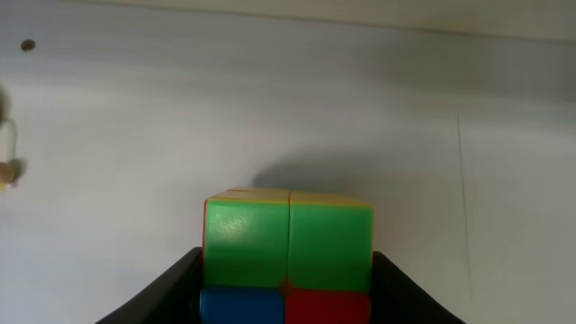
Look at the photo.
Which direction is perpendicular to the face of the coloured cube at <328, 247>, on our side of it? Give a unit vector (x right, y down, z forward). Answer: (0.02, -0.03, -1.00)
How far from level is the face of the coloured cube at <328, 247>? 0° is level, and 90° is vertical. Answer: 13°
